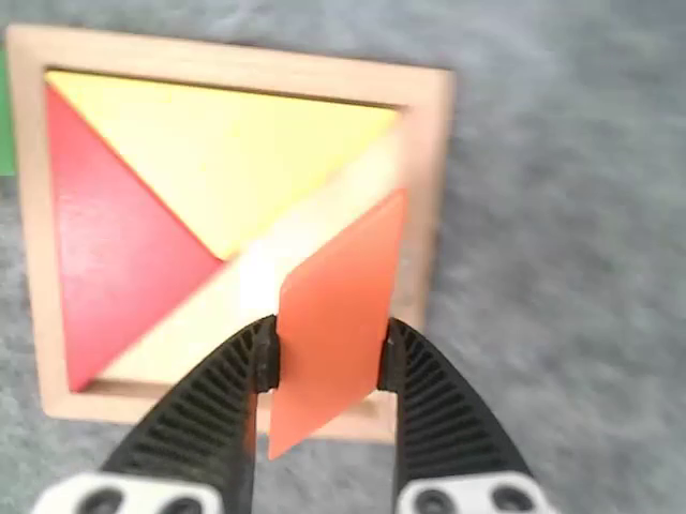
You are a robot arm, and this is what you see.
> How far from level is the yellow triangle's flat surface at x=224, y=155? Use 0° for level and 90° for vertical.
2°
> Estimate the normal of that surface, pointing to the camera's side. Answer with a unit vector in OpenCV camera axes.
x=0.04, y=0.31, z=-0.95
